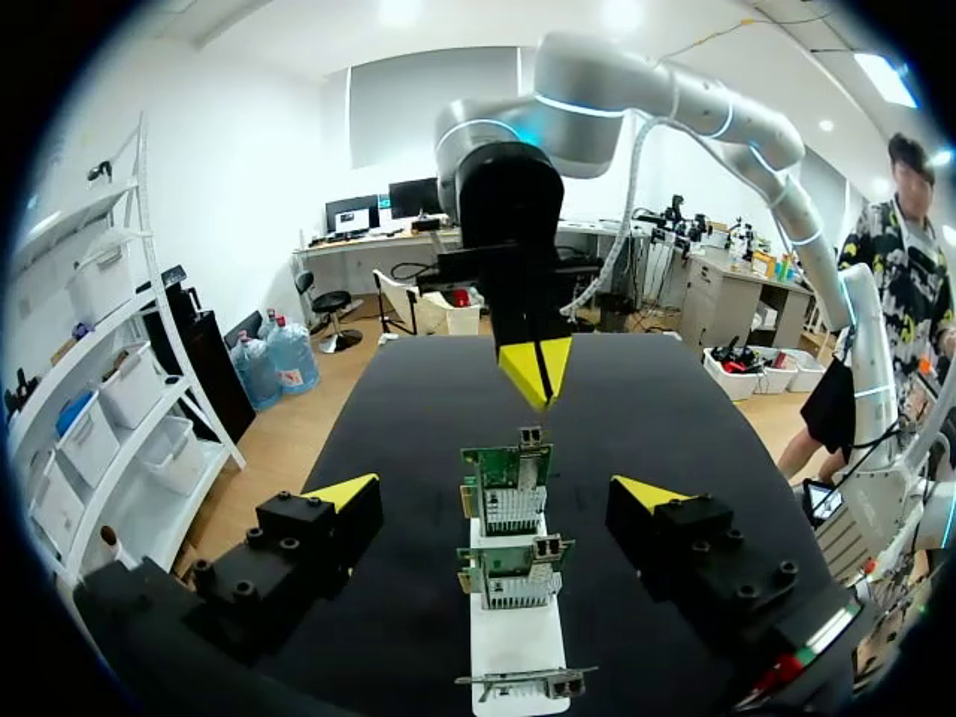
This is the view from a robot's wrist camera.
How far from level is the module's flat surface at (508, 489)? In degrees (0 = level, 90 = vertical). 88°
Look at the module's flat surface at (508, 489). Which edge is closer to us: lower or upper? upper
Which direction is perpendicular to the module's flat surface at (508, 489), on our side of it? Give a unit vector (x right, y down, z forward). [-0.03, 0.49, -0.87]
